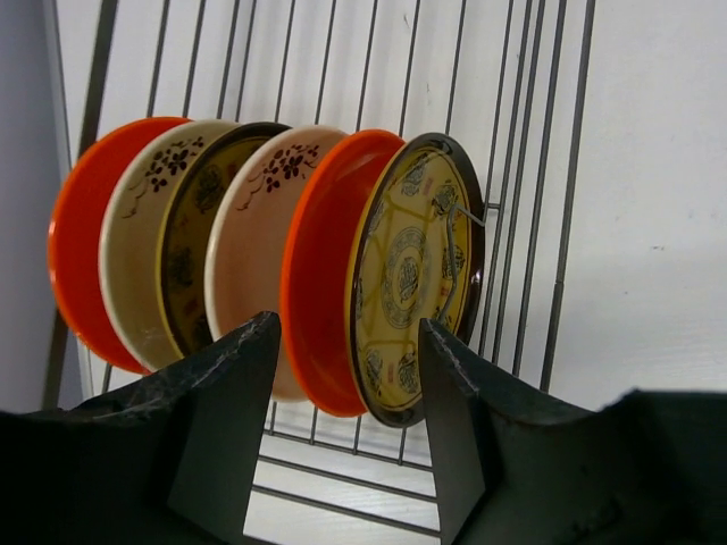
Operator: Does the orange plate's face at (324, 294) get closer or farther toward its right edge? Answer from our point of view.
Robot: farther
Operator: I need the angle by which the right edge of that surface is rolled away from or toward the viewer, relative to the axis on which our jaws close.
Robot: away by 53 degrees
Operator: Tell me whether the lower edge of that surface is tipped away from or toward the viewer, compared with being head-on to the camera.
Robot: away
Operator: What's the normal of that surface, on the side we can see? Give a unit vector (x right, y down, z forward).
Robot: (0.79, 0.10, -0.60)
